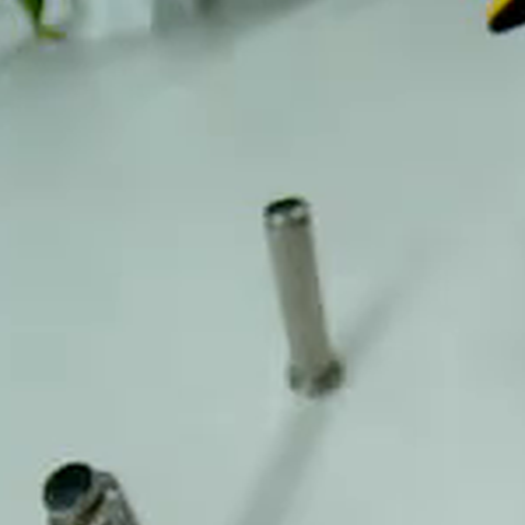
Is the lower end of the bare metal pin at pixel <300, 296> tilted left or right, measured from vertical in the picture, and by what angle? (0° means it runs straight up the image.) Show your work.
Ends: lower <319, 395>; upper <283, 198>
Result: right by 10 degrees
